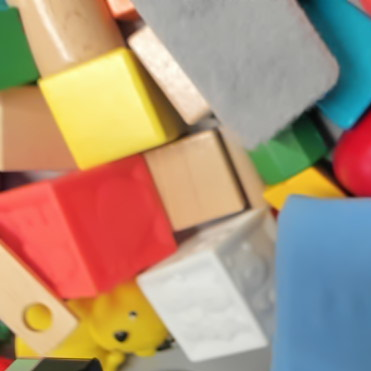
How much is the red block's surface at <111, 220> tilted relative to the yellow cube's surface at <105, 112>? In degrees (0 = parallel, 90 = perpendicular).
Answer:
60°
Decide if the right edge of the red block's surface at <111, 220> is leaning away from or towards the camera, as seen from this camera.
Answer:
away from the camera
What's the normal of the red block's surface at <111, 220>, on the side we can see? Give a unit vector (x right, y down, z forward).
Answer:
[0.67, -0.13, -0.73]
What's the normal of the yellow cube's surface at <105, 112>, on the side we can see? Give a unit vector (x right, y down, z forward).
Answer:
[-0.26, 0.17, -0.95]
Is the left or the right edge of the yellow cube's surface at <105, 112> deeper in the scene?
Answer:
the left edge
